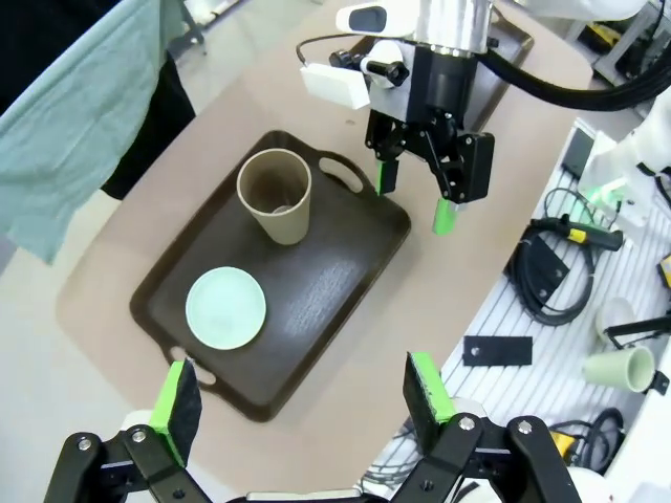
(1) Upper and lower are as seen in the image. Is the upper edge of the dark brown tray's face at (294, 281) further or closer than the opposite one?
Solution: Further
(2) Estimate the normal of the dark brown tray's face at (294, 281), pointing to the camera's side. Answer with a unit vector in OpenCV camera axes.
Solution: x=0.01, y=-0.25, z=-0.97
